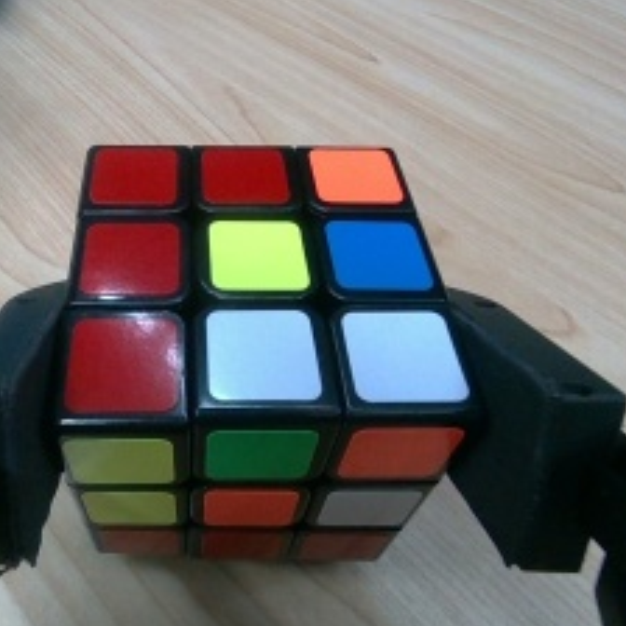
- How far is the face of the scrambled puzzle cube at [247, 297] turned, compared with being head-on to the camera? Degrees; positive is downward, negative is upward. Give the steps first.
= Normal (right, down, forward): x=0.15, y=-0.62, z=-0.77
Result: -40
